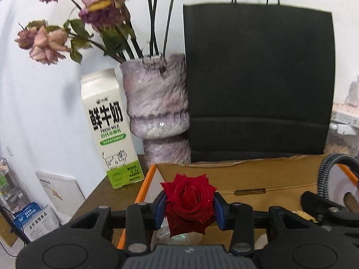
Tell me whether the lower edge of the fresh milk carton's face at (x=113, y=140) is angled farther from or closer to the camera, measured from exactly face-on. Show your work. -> Normal (right, down, forward): [0.38, 0.31, -0.88]
Result: farther from the camera
